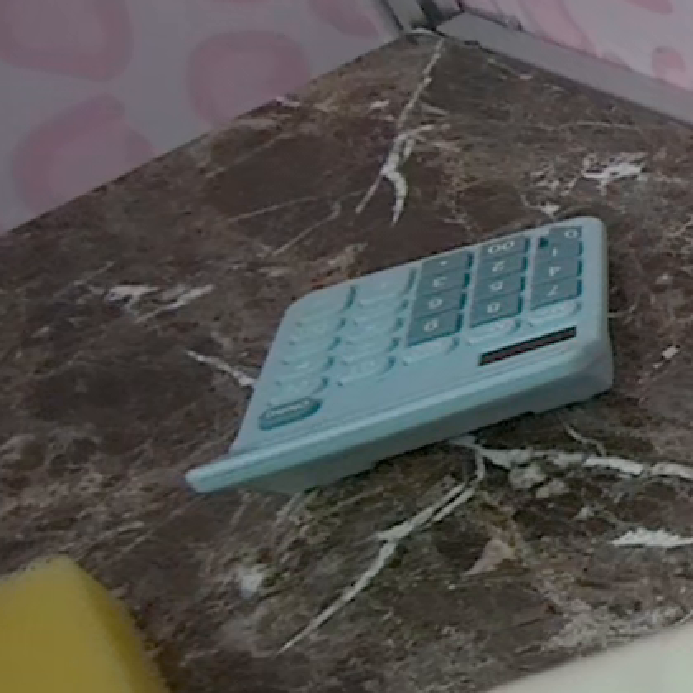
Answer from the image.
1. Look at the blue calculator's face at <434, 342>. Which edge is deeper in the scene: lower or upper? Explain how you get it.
Normal (right, down, forward): [-0.45, -0.78, -0.43]
Result: the upper edge
